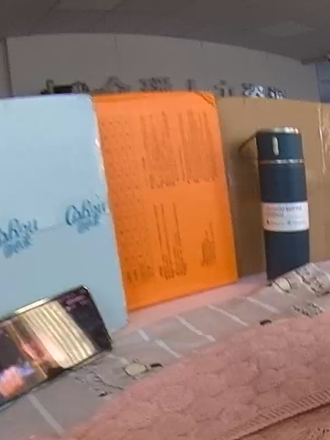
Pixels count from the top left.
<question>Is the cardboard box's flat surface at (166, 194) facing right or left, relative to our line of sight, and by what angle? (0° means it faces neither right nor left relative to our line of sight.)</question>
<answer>26° right</answer>
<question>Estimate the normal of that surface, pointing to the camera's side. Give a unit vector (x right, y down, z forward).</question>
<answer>x=0.44, y=0.01, z=-0.90</answer>
